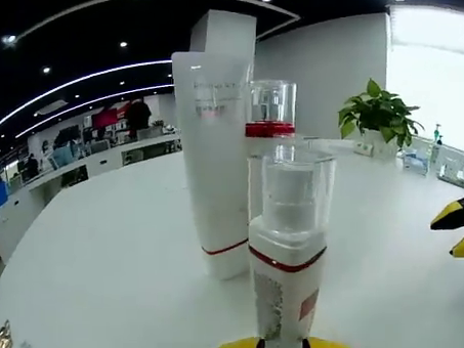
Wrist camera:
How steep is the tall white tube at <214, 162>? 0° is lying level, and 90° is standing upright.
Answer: 87°.
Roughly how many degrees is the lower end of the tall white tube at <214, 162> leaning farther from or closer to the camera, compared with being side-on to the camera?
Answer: 11° farther from the camera.
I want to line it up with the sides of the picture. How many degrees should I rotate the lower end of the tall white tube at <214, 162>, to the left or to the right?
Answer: Turn it 3° to the left.
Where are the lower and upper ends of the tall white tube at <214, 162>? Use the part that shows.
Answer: <227, 278> and <213, 48>
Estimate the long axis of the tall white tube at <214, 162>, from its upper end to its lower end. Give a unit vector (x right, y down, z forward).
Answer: x=0.06, y=0.98, z=0.21
